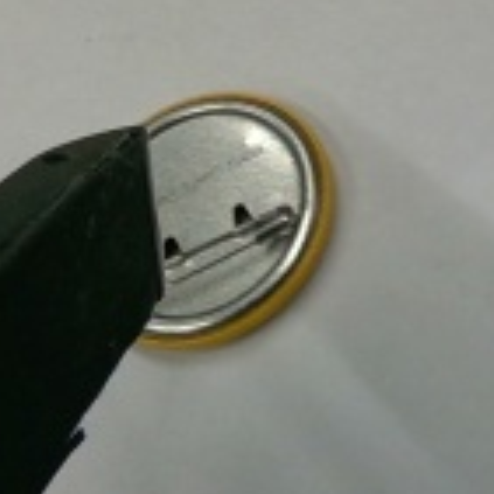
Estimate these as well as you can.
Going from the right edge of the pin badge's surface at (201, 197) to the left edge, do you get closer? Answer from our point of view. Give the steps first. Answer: Normal (right, down, forward): x=-0.40, y=-0.32, z=-0.86
Result: No
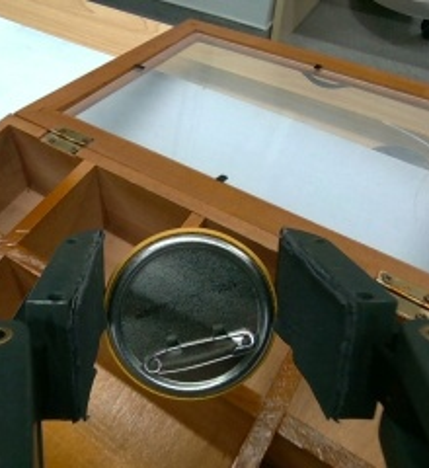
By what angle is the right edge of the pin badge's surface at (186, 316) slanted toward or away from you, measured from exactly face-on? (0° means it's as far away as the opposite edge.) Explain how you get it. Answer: Normal (right, down, forward): x=0.09, y=-0.07, z=-0.99
Result: Away by 1 degree
